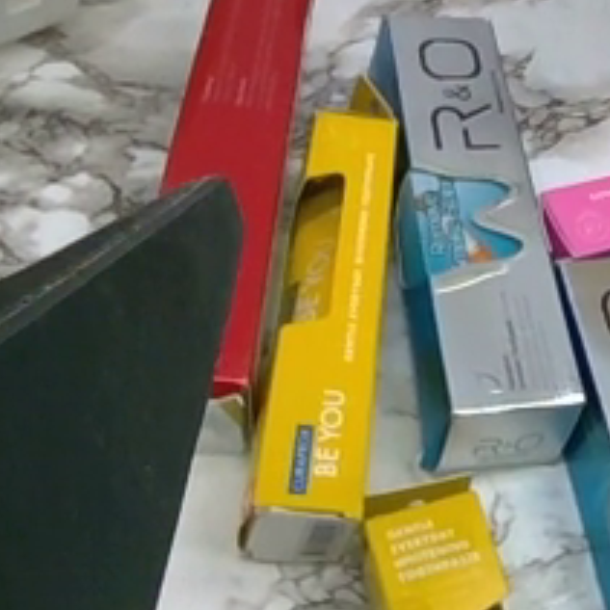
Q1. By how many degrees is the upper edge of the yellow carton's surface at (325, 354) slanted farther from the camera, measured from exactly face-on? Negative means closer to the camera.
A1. 29

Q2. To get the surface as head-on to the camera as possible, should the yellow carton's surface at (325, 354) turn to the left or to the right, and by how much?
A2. turn it left by 5°

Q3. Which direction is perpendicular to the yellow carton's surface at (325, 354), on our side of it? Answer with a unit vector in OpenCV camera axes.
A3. [0.06, -0.51, -0.86]

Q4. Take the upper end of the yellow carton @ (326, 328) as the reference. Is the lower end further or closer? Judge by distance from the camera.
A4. closer

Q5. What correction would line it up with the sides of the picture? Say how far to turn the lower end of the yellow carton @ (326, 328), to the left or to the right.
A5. turn it right by 7°

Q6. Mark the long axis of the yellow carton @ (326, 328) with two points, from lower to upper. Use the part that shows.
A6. (297, 561) and (353, 114)

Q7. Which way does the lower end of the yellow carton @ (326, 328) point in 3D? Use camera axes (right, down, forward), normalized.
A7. [-0.10, 0.82, -0.57]

